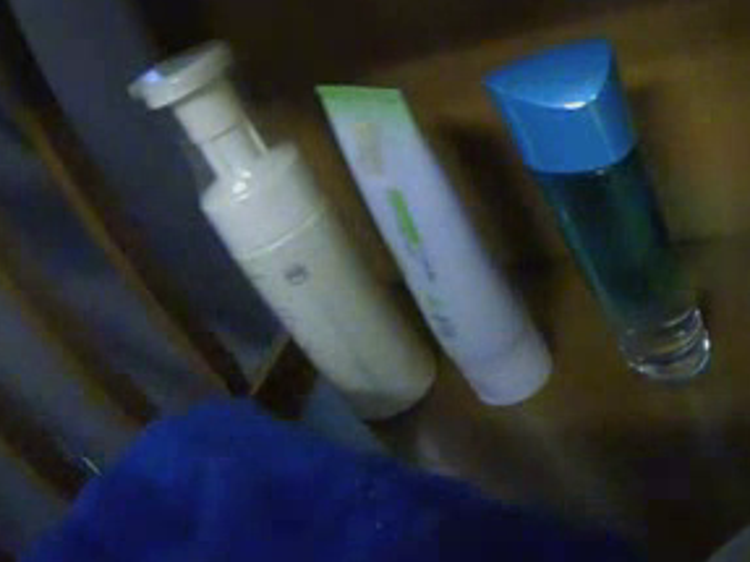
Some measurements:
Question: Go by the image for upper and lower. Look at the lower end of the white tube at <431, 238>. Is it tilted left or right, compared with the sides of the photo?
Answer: Right.

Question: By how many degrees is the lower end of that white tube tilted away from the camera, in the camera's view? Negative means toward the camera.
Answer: 26

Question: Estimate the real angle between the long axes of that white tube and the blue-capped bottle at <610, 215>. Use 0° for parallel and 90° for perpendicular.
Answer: 7 deg.

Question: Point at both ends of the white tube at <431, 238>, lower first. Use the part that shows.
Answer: <526, 397> and <347, 76>

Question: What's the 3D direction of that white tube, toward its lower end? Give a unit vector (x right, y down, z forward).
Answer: (0.46, 0.78, 0.43)

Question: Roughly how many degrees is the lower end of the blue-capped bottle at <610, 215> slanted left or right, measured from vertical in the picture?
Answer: Right by 24 deg.

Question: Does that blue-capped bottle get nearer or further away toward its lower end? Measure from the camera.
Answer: Further away.

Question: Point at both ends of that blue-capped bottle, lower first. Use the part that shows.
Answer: <684, 379> and <541, 51>

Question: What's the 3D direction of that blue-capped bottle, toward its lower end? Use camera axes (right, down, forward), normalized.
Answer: (0.47, 0.70, 0.53)

